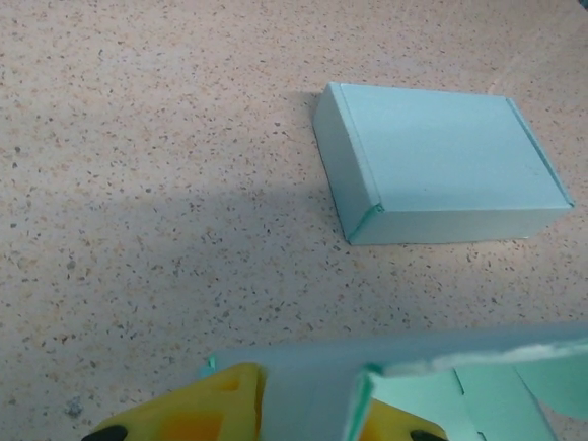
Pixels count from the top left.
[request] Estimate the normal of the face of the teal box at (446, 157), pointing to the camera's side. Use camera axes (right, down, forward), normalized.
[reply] (0.28, -0.51, -0.81)
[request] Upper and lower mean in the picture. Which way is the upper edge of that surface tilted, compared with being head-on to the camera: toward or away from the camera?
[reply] Away
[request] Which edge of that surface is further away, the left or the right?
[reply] Right
